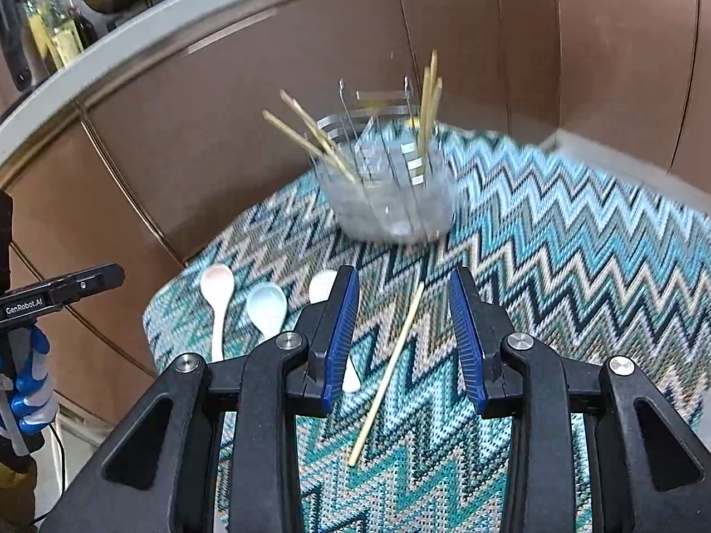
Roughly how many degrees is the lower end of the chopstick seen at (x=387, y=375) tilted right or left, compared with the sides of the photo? Left by 22°
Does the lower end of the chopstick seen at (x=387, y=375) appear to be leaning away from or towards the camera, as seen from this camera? Towards the camera
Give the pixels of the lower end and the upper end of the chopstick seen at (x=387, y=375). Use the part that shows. (x=350, y=466) and (x=423, y=281)
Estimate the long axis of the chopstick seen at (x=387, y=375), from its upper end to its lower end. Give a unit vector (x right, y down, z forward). [-0.40, 0.77, -0.49]
